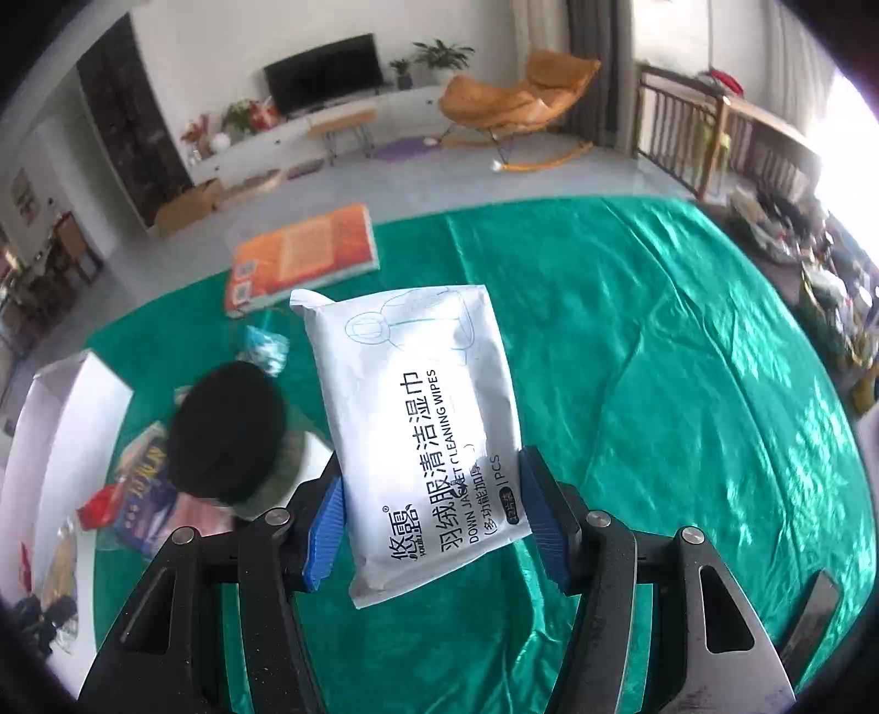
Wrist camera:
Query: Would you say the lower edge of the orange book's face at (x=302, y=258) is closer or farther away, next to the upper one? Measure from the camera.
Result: closer
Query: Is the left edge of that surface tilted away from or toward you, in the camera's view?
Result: away
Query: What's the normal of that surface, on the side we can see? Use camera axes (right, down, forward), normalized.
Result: [-0.10, -0.52, -0.85]
